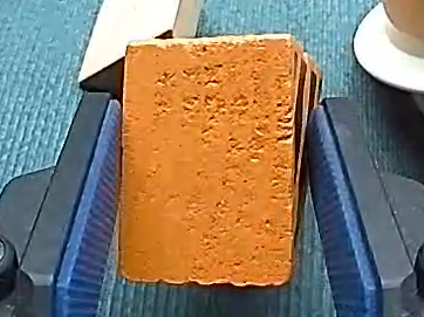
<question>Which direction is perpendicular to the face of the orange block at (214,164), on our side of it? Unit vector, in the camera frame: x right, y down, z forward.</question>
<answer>x=-0.18, y=0.04, z=-0.98</answer>
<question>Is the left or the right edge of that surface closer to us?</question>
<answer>the right edge</answer>
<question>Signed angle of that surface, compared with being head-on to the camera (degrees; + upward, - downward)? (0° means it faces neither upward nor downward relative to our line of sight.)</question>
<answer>-3</answer>
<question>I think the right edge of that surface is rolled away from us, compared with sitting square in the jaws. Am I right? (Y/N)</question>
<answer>N</answer>
